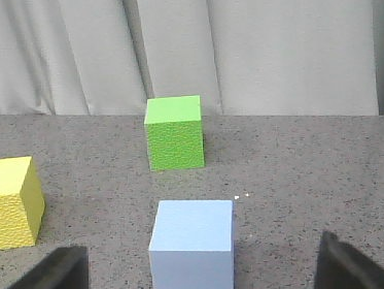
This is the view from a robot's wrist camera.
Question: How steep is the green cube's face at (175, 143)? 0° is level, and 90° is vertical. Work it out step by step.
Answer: Normal (right, down, forward): [0.05, 0.53, -0.84]
Up: [-0.07, -0.86, -0.50]
Result: 88 degrees

